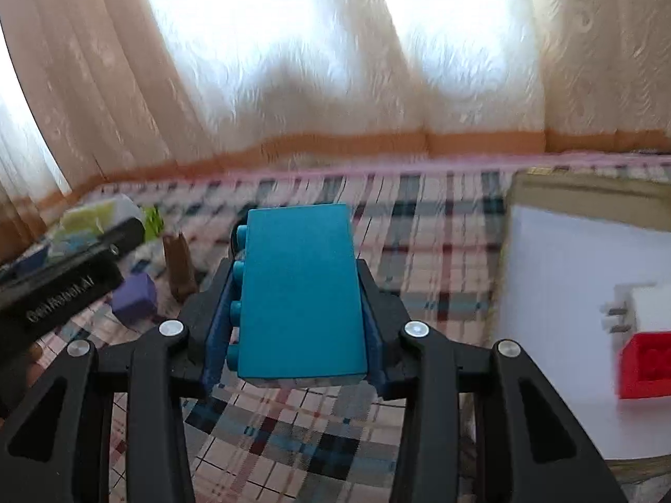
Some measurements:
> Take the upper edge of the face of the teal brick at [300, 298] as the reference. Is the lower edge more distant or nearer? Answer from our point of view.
nearer
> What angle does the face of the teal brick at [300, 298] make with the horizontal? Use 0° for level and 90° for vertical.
23°
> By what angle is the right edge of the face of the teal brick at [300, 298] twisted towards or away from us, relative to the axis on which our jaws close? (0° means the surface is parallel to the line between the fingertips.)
towards by 6°
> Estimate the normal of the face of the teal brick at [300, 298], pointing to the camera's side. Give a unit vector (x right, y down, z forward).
x=0.02, y=-0.46, z=-0.89
